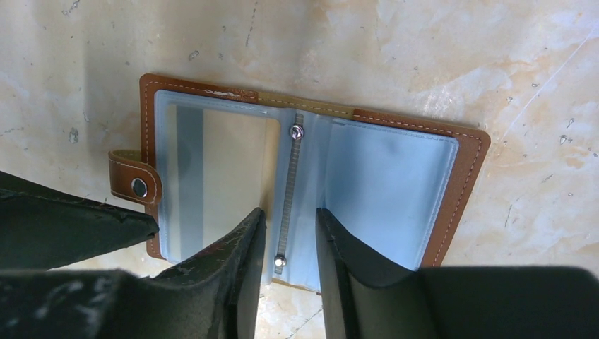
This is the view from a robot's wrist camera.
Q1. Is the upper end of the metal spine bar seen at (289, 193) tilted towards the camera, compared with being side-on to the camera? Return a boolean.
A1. True

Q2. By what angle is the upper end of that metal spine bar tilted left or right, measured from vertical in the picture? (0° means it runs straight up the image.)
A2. 8 degrees right

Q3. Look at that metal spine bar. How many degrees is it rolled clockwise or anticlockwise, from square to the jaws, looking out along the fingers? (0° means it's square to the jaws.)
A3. 8 degrees clockwise

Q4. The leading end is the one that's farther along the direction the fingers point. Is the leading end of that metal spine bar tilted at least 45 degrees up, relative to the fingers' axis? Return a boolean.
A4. True

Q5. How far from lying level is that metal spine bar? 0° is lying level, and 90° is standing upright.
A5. 0 degrees

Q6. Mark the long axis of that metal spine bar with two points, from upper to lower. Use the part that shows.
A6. (299, 114) and (278, 274)

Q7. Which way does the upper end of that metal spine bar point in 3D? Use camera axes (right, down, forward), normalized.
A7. x=0.13, y=-0.93, z=-0.35

